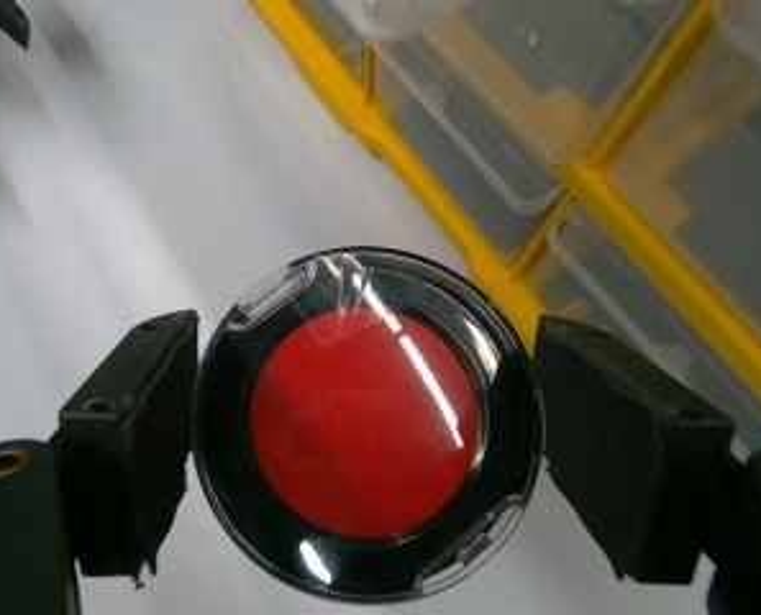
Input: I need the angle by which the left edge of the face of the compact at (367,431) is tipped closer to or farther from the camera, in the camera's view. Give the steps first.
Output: Normal (right, down, forward): (0.12, -0.21, -0.97)
Result: closer by 6 degrees
